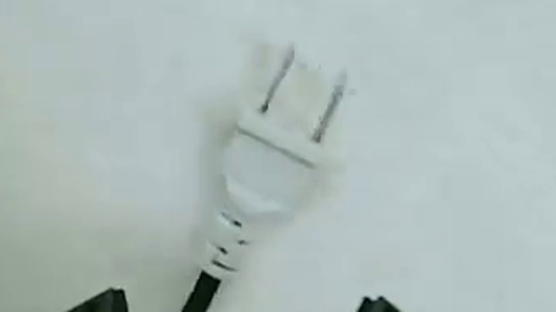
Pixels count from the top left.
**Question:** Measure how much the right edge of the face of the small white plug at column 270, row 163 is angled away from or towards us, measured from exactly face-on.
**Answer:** 2° towards

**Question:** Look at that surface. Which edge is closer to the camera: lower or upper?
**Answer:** upper

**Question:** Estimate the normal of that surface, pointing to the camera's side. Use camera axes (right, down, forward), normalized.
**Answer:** (-0.02, 0.14, -0.99)

